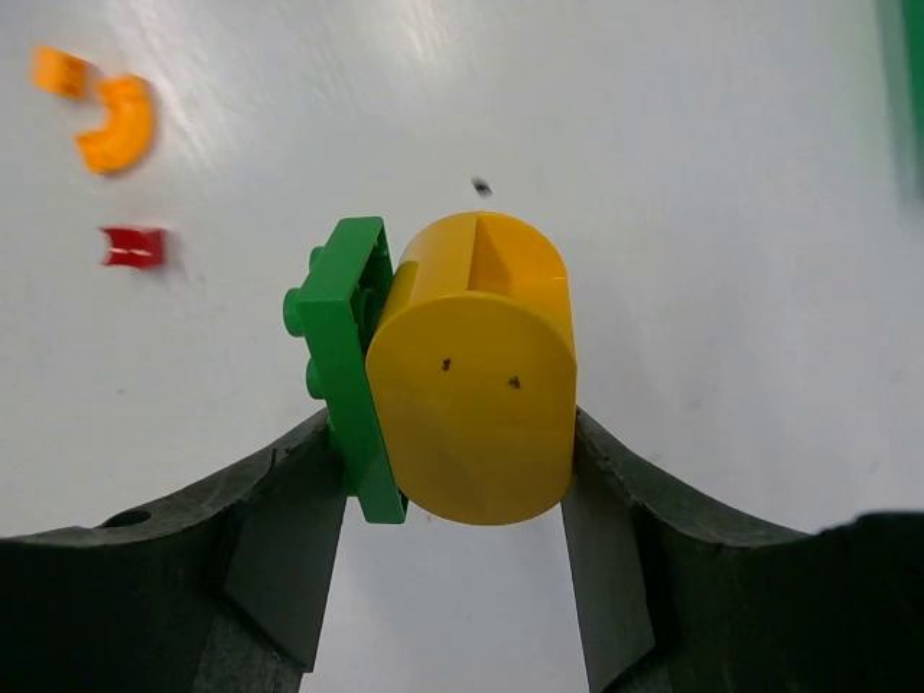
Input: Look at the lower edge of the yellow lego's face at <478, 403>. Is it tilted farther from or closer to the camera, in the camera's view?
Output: farther
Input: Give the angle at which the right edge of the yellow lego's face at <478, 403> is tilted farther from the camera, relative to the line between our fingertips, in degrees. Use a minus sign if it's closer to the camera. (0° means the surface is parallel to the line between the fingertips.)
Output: -3
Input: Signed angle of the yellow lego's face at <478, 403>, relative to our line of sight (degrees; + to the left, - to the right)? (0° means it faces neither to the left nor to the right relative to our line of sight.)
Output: 5
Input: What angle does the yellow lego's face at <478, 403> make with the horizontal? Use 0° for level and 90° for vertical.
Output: 24 degrees
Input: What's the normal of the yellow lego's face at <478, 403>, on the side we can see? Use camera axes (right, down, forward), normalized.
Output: x=-0.08, y=0.62, z=-0.78
